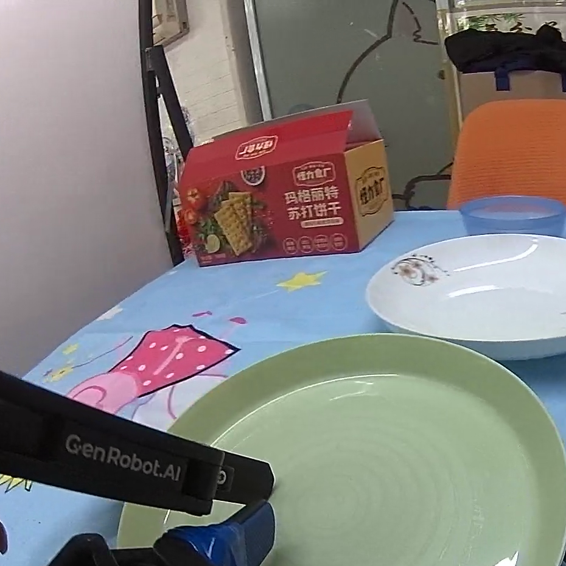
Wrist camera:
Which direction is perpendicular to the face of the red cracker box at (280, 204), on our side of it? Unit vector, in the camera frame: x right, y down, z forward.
[-0.48, 0.39, -0.78]
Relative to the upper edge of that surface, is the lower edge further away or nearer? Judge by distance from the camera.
Further away.
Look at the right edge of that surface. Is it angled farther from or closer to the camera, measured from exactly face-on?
Closer.
